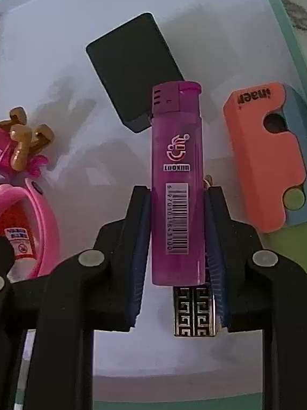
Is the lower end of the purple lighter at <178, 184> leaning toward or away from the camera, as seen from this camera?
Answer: Toward
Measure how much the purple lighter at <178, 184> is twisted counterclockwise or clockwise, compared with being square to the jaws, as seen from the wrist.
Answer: 0 degrees
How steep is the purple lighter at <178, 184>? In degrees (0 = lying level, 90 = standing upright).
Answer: 4 degrees
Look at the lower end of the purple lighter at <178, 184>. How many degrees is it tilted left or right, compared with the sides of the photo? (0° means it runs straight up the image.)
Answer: 0 degrees
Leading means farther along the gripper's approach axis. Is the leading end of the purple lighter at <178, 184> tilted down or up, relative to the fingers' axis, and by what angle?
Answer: 51 degrees up
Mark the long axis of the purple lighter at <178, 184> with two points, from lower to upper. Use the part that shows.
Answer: <178, 286> and <177, 81>
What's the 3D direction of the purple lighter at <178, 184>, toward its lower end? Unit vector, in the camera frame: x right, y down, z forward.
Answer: x=-0.01, y=0.99, z=-0.13
